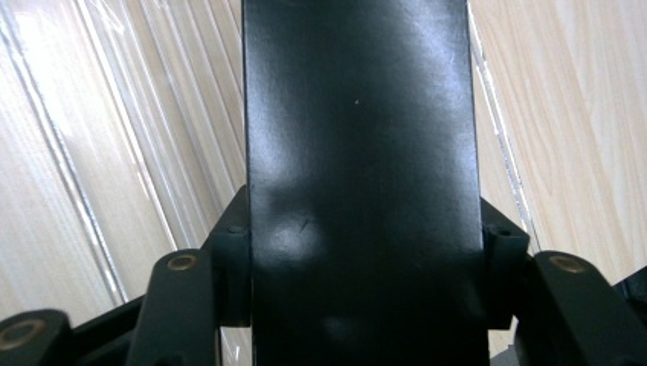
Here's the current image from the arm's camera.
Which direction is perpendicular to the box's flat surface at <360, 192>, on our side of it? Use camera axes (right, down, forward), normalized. x=0.01, y=-0.02, z=-1.00
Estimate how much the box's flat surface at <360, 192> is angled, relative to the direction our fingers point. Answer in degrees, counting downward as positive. -19
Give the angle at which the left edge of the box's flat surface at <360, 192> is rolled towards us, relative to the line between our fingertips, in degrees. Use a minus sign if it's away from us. 0
